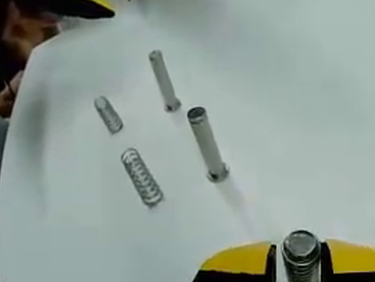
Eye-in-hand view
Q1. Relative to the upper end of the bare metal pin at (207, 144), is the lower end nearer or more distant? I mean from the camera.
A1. More distant.

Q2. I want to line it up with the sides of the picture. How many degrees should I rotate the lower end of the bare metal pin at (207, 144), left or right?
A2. Turn it 20 degrees left.

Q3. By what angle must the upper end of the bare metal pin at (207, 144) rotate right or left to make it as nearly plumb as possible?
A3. 0 degrees.

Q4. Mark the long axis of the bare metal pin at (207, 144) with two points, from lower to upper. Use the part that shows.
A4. (221, 180) and (194, 107)

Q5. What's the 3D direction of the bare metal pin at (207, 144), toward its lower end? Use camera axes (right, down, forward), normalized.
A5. (0.28, 0.67, 0.69)

